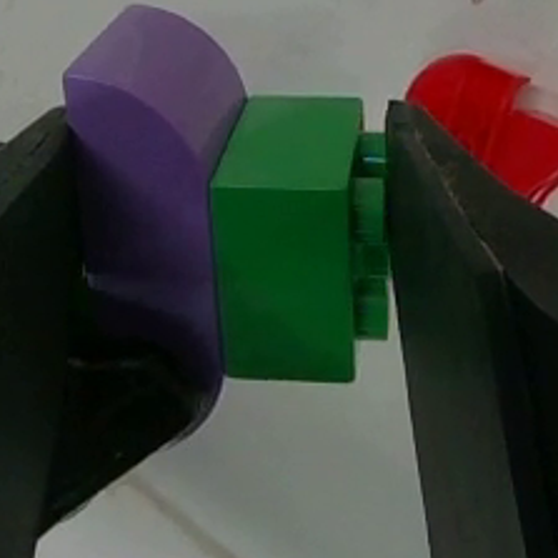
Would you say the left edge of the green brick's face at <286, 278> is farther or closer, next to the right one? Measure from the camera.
Farther.
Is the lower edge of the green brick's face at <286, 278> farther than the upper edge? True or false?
True.
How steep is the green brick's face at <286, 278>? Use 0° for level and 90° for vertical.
37 degrees.
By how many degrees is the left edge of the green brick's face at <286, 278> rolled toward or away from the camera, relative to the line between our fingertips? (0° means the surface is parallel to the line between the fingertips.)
Away by 11 degrees.
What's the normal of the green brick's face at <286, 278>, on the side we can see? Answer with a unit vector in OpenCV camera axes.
(-0.19, 0.49, -0.85)
